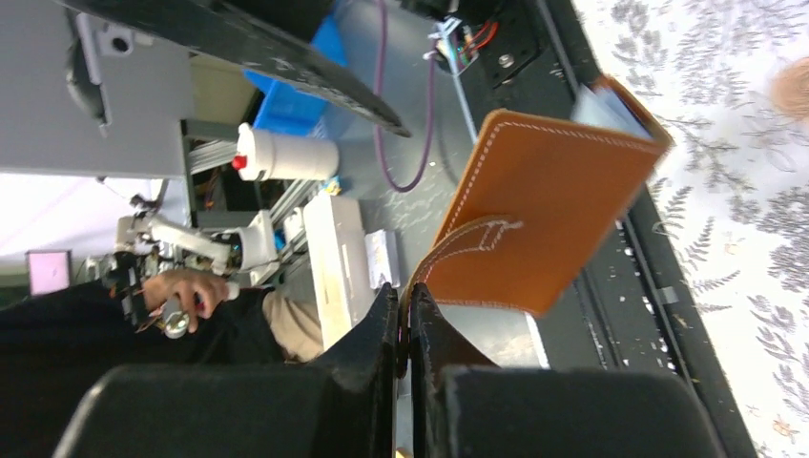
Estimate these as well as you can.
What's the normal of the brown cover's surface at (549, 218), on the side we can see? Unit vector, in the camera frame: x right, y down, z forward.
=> x=0.15, y=0.55, z=-0.82
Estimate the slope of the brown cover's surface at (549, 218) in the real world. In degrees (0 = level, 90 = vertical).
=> 66°
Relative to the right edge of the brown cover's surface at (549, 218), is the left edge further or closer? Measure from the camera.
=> closer
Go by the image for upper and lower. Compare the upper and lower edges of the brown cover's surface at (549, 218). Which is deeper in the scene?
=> the lower edge
